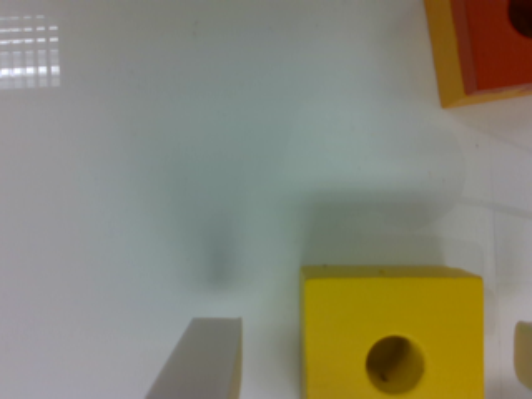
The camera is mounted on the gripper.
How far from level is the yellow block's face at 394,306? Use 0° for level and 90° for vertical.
1 degree
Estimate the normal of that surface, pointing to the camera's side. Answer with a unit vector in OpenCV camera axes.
(-0.01, 0.00, -1.00)
